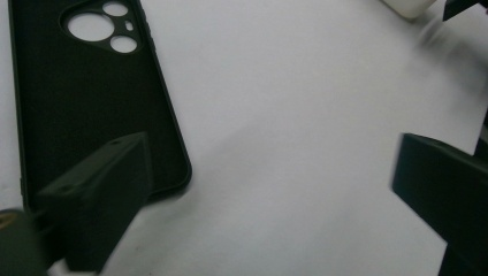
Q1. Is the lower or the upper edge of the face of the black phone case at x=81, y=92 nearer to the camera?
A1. Lower

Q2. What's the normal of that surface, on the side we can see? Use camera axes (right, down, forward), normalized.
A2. [0.29, -0.45, -0.85]

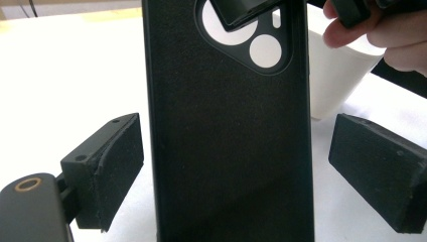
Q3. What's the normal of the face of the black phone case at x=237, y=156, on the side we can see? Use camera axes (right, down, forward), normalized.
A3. [0.04, -0.29, -0.96]

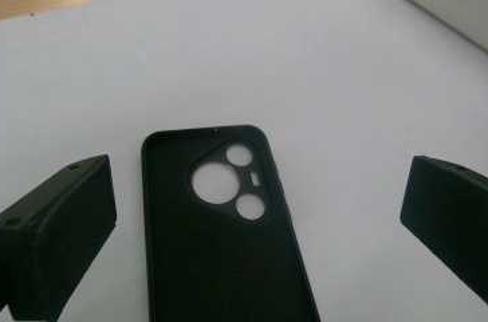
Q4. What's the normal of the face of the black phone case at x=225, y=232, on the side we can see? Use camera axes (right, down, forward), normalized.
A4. [0.19, -0.52, -0.83]

